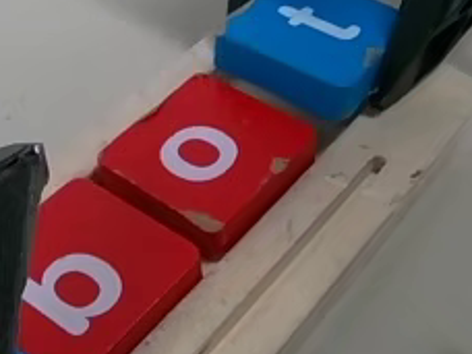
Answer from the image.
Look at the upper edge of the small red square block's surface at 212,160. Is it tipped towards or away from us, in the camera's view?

Away

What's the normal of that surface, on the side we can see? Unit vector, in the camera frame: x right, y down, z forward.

(-0.02, -0.64, -0.77)

